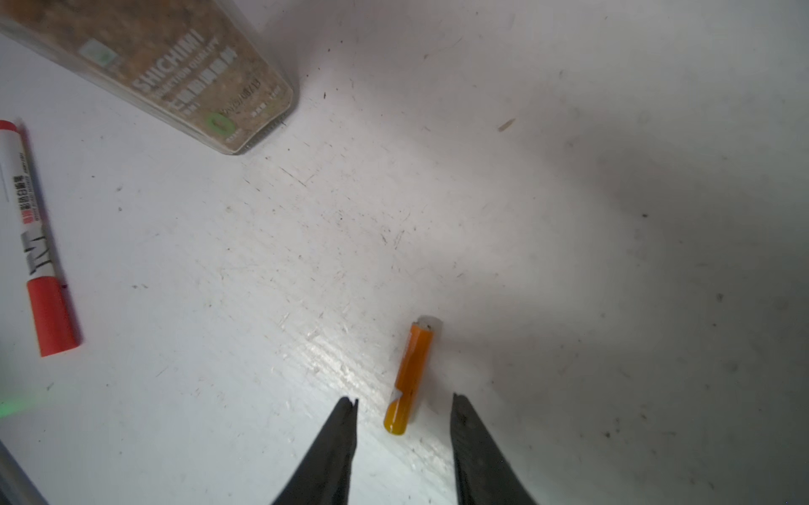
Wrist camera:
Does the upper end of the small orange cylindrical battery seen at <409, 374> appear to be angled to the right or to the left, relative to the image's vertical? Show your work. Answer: Ends: upper <425, 322>; lower <392, 433>
Result: to the right
